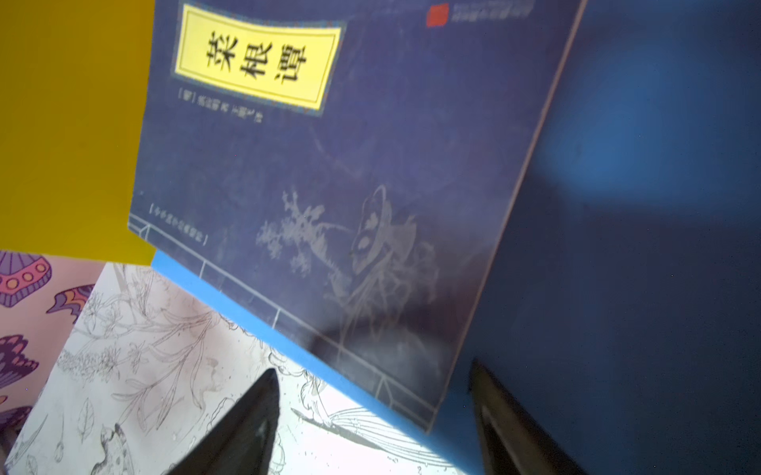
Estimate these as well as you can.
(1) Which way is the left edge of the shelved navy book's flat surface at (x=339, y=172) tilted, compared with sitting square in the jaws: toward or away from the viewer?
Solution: Away from the viewer.
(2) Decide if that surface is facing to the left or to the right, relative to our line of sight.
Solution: To the left.
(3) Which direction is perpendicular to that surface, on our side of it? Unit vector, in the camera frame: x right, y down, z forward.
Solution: (-0.35, 0.06, -0.93)
